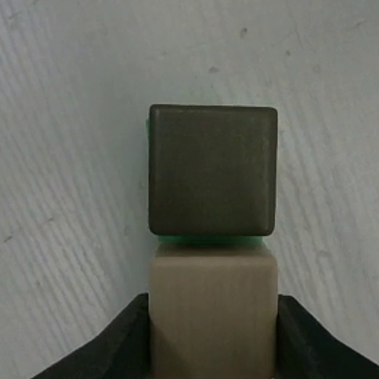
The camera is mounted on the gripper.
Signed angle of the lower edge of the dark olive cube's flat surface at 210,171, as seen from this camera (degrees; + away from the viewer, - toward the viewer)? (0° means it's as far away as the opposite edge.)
1
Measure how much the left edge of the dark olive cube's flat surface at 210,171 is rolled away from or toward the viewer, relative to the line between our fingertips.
4° toward
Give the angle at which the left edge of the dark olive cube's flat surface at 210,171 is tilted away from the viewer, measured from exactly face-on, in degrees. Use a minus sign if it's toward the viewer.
-3
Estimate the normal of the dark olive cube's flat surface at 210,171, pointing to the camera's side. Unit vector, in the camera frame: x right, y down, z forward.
[0.01, 0.04, -1.00]
